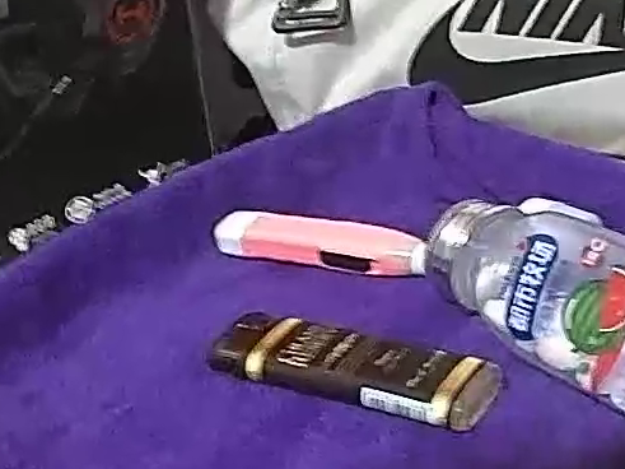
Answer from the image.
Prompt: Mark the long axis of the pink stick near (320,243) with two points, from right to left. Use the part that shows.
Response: (427,261) and (213,230)

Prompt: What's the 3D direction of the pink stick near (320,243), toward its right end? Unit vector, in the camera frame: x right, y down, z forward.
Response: [0.83, 0.15, -0.54]

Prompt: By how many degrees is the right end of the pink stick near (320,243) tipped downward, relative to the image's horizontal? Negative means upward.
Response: 8

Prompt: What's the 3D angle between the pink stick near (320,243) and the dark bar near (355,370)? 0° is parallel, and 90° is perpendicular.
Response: 3 degrees

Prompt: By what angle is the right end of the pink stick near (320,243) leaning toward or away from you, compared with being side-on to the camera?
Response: Toward me by 32 degrees

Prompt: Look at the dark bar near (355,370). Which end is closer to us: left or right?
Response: The right end

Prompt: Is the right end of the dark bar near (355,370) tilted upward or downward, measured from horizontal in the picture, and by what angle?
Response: Downward by 13 degrees

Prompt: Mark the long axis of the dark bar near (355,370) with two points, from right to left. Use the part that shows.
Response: (497,407) and (213,340)

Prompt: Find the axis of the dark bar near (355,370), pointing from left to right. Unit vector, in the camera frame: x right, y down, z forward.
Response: [0.80, 0.14, -0.58]

